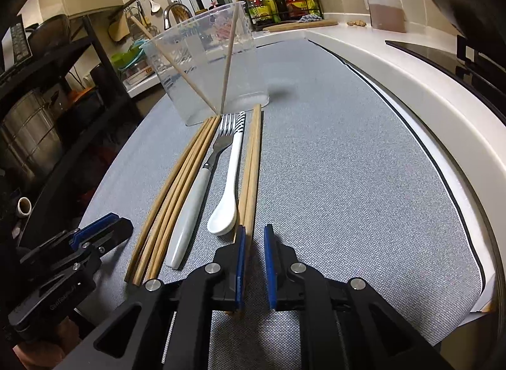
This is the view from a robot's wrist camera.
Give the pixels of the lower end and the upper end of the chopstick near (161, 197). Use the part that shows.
(125, 281) and (208, 118)

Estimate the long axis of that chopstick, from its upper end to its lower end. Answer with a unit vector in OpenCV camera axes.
[-0.18, 0.77, -0.61]

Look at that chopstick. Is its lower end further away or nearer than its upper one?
Nearer

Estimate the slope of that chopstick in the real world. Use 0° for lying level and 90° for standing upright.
1 deg

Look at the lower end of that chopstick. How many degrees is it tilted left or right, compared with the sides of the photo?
Left by 27 deg

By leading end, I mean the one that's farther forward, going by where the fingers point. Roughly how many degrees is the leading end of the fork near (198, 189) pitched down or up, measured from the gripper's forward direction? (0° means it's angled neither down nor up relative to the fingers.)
Up by 33 deg

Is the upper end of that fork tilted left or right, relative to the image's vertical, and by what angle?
Right by 23 deg

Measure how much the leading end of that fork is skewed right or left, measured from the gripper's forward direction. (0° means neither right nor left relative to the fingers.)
Right by 10 deg

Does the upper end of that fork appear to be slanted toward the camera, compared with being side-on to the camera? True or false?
False

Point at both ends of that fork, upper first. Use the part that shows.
(233, 113) and (169, 267)

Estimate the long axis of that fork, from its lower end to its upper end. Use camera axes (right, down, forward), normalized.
[0.15, -0.73, 0.66]

